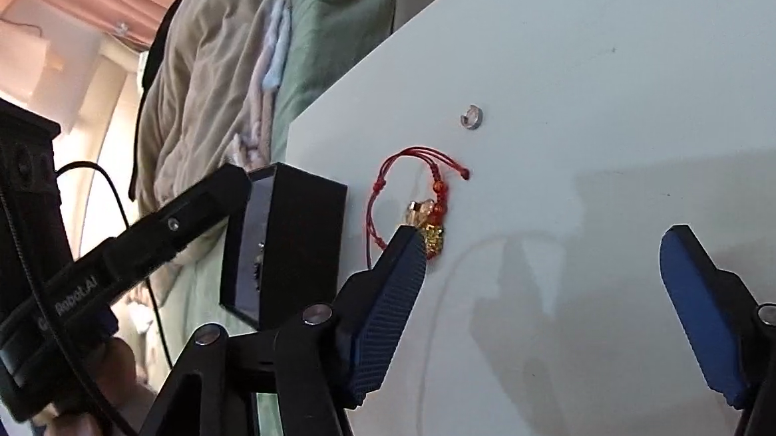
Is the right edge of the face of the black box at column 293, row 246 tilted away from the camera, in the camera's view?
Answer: Yes.
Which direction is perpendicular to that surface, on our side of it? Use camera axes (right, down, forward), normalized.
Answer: x=0.62, y=-0.05, z=-0.78
